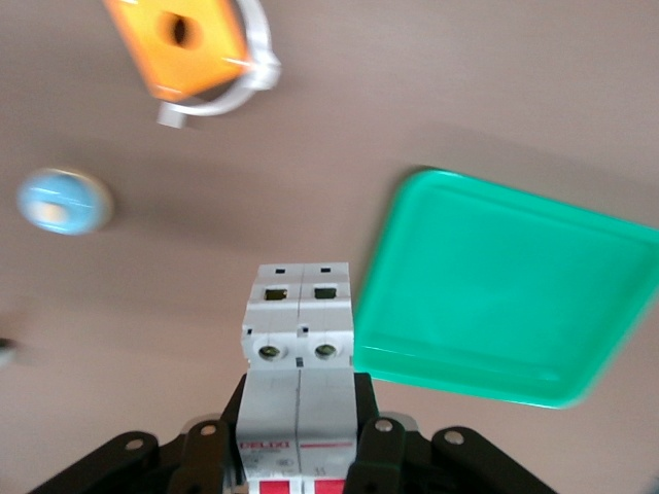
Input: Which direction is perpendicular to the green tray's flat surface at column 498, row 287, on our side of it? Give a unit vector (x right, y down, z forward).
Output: (0.05, 0.42, -0.91)
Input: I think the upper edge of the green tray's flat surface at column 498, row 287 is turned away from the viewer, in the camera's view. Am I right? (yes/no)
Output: No.
